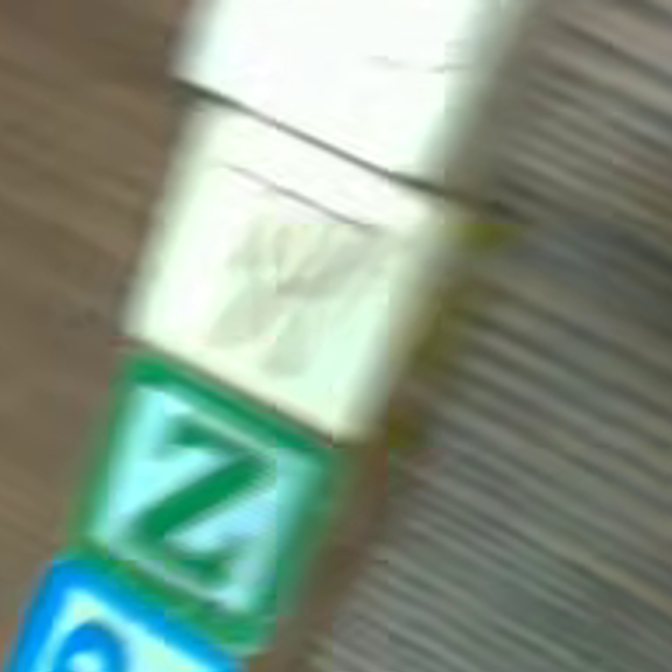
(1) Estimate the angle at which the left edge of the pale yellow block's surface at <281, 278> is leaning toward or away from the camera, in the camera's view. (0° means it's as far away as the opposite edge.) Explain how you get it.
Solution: Normal (right, down, forward): [-0.31, 0.05, -0.95]
Result: 21 degrees away.
